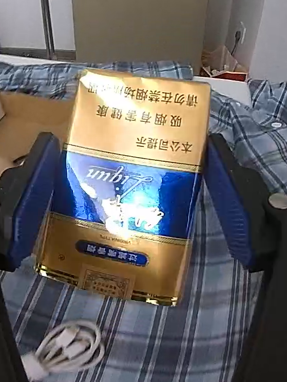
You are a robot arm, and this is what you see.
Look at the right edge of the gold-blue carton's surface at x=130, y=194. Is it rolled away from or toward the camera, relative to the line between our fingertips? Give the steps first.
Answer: Normal (right, down, forward): [-0.10, -0.01, -0.99]
Line between the fingertips: [1.00, -0.01, 0.05]
Result: toward the camera
